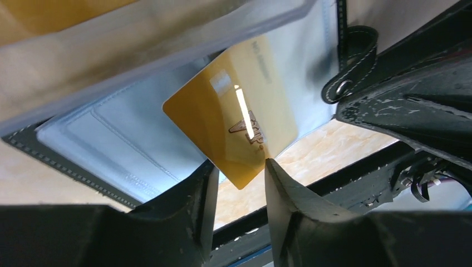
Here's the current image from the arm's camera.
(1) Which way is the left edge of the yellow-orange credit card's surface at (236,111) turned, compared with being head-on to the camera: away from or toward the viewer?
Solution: toward the viewer
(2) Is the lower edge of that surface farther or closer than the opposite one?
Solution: farther
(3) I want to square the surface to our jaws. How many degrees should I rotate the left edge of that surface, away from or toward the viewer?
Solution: turn it away from the viewer by 36°
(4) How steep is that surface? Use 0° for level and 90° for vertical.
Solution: 19°
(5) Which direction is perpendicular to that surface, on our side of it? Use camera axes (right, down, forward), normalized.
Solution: (0.57, 0.40, -0.71)
